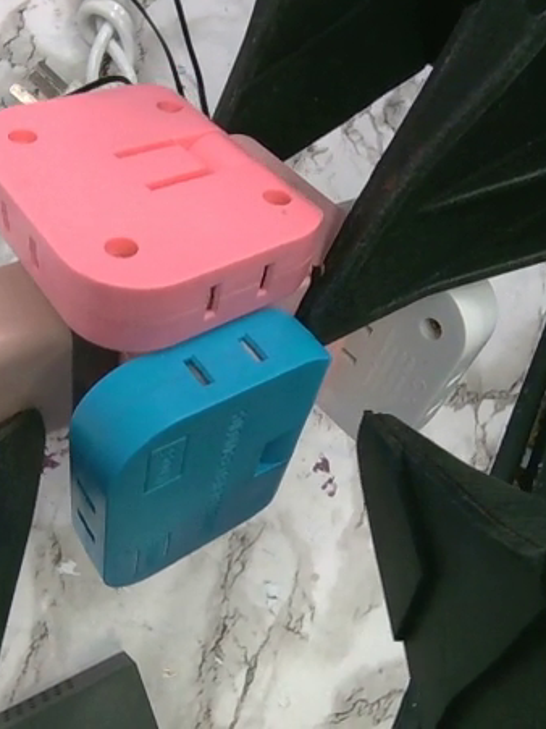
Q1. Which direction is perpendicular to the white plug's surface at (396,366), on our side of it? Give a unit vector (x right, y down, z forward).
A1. x=-0.65, y=0.45, z=-0.62

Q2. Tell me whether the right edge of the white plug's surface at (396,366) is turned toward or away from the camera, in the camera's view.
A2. Toward

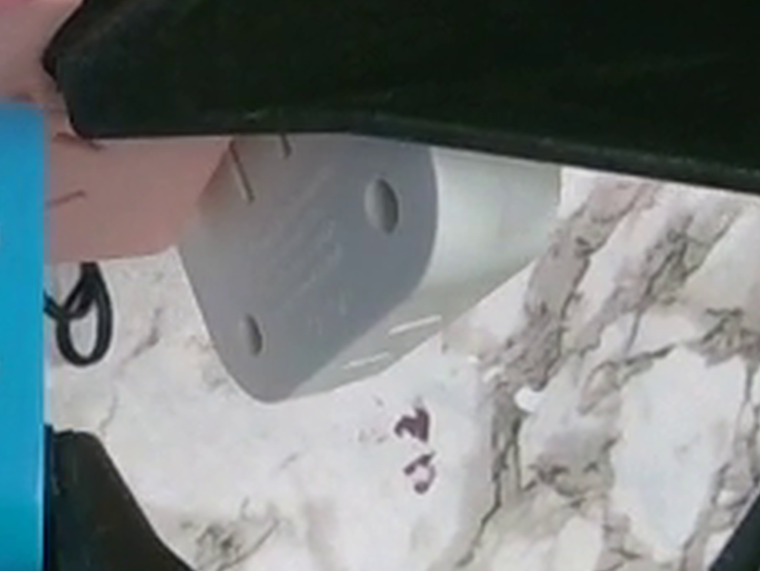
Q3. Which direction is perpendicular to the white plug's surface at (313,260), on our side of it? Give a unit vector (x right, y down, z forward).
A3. x=-0.76, y=0.25, z=-0.60

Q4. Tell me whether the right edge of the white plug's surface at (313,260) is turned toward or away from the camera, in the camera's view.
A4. Toward

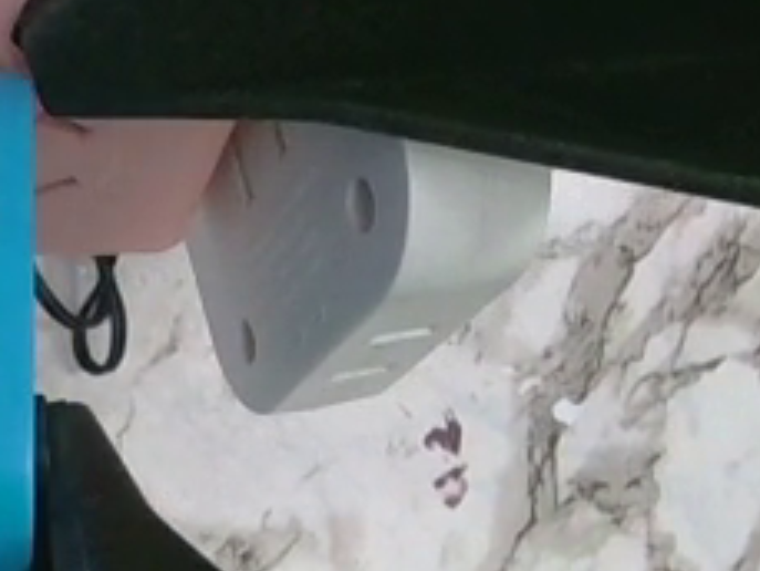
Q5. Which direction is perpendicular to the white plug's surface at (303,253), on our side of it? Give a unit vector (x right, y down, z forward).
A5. x=-0.84, y=0.16, z=-0.52

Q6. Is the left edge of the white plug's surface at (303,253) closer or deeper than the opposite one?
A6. Deeper

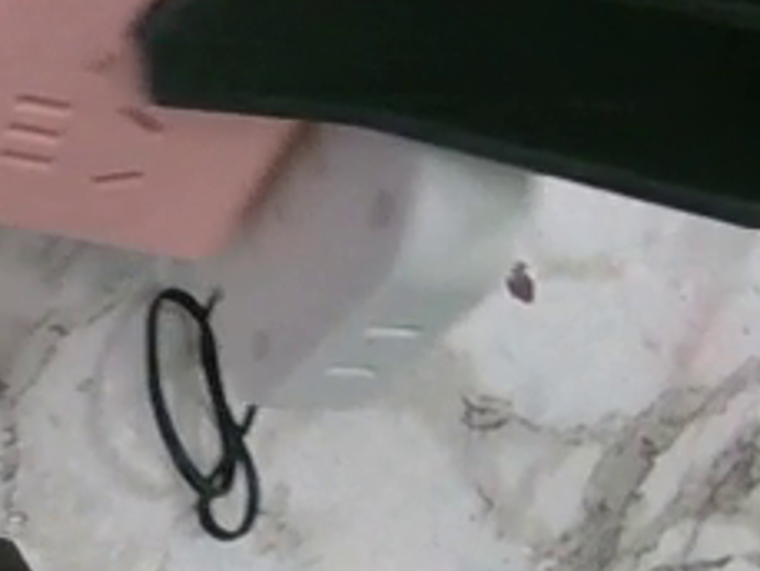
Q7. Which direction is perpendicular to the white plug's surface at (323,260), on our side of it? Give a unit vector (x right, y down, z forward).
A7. x=-0.85, y=-0.02, z=-0.52

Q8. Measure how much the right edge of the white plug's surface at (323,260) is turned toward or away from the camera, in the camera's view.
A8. 61 degrees toward

